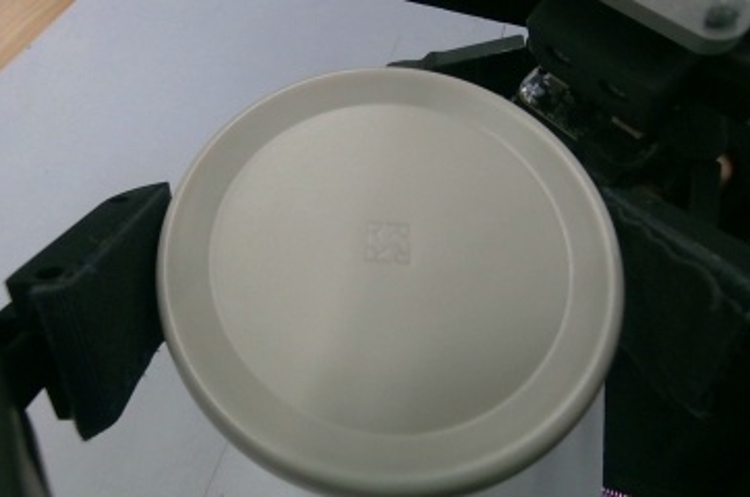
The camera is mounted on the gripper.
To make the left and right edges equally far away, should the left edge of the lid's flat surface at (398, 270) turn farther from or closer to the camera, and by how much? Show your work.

Normal (right, down, forward): x=0.03, y=-0.34, z=-0.94
Result: Turn it farther from the camera by 5°.

